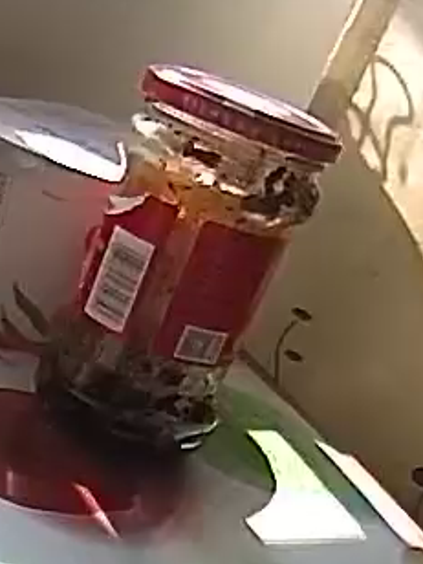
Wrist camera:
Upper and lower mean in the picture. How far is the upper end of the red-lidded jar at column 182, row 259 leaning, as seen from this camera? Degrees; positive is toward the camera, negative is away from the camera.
15
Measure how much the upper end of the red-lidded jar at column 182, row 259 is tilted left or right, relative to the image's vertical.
right by 23°
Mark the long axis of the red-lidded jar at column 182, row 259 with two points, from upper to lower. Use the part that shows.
column 256, row 91 and column 109, row 432
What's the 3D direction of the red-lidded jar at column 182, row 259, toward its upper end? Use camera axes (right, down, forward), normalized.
(0.39, -0.88, -0.26)
